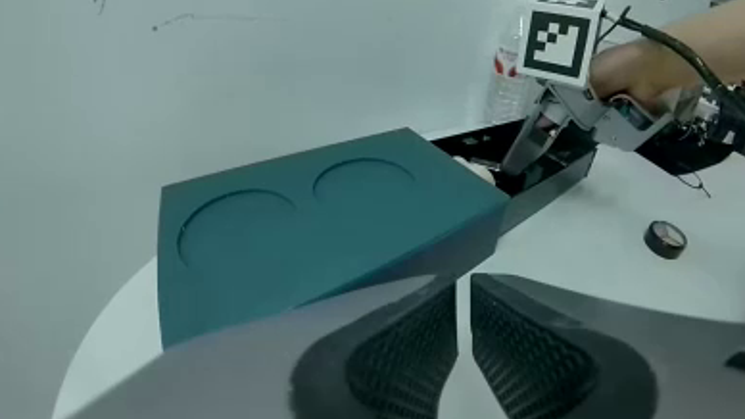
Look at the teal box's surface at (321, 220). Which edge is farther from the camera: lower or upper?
Upper.
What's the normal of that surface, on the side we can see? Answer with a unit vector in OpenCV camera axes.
(-0.02, -0.75, -0.66)
